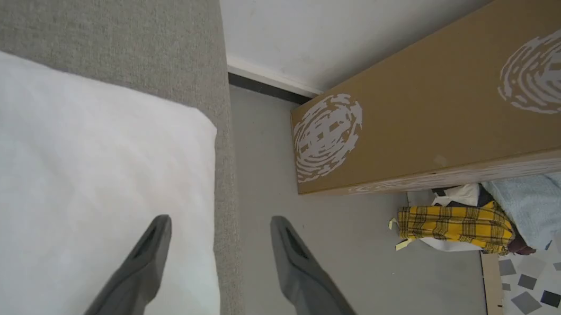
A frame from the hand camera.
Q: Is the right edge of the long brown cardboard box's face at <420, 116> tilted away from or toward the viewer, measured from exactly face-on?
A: toward the viewer
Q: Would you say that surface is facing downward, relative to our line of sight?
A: no
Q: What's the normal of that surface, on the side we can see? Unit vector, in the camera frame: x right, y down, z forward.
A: (-0.67, -0.13, -0.73)
